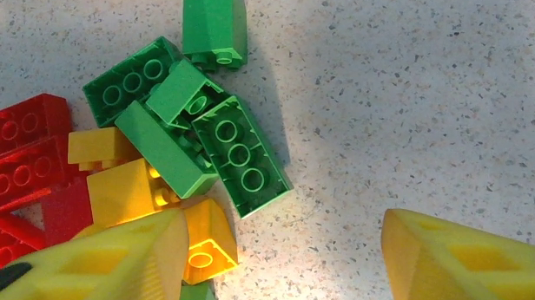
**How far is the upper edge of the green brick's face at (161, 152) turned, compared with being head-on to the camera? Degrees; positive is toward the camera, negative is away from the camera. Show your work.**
Normal (right, down, forward): (-0.23, -0.04, -0.97)
Result: -3

